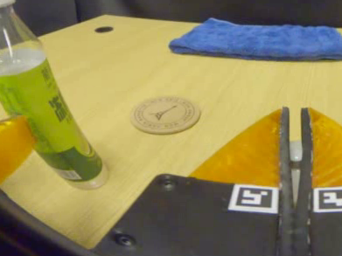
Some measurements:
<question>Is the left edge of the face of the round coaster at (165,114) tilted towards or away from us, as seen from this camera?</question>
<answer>Away from us.</answer>
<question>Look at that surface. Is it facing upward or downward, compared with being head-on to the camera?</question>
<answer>Upward.</answer>
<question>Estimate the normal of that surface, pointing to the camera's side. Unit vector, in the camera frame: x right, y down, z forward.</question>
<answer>[-0.18, -0.77, -0.61]</answer>
